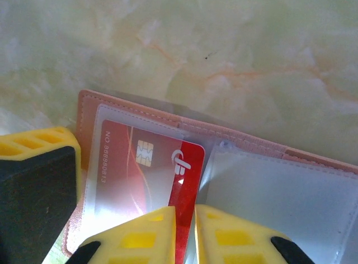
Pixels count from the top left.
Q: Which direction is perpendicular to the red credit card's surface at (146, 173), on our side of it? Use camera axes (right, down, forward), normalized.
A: [-0.36, 0.17, -0.92]
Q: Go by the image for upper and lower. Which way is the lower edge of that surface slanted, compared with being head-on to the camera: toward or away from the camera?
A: away
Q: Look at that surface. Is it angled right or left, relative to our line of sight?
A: left
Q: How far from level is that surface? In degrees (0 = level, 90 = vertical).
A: 1°
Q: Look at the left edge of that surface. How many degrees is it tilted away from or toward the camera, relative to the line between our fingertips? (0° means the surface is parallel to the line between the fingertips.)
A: 20° away
